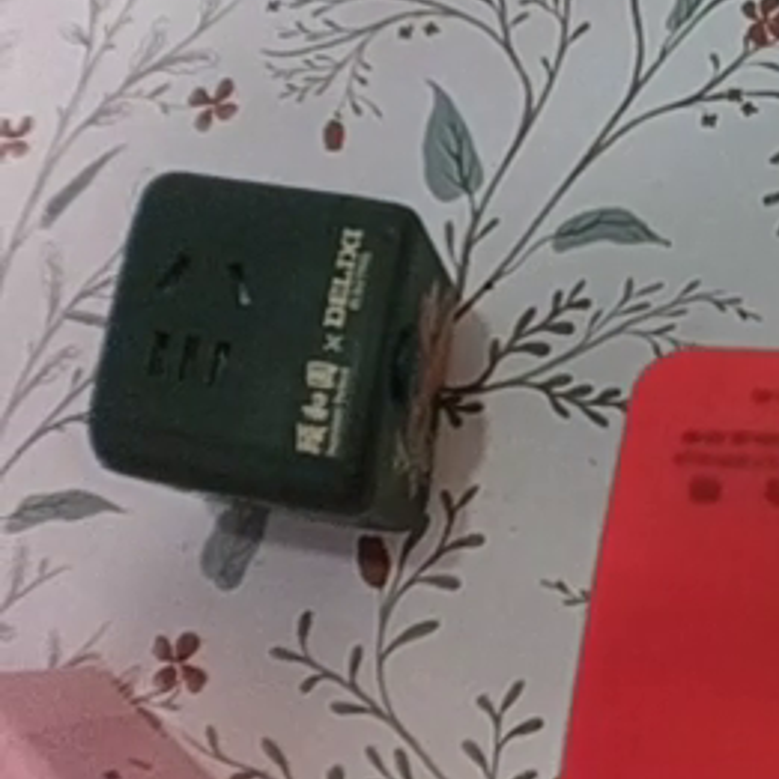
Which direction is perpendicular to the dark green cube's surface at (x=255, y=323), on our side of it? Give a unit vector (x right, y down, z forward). x=-0.23, y=-0.20, z=-0.95
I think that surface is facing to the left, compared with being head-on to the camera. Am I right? yes
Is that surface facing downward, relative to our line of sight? no
